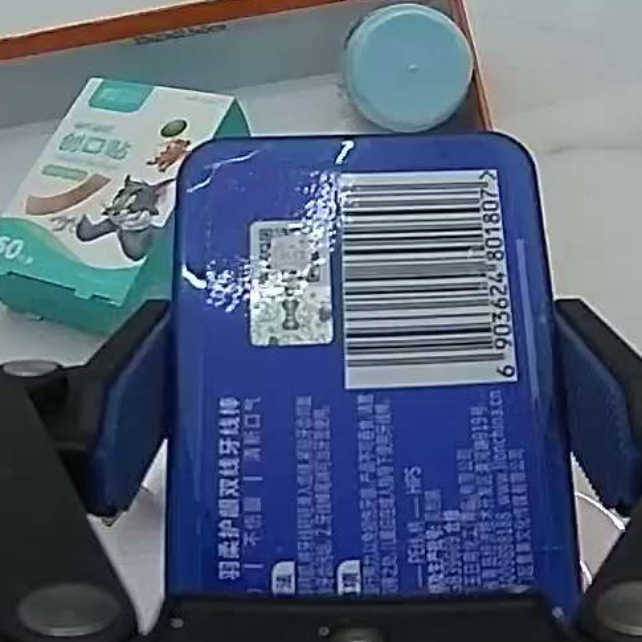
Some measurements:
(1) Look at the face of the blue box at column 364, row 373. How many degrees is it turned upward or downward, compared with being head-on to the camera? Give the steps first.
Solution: Normal (right, down, forward): [-0.03, -0.40, -0.92]
Result: Up by 20°.
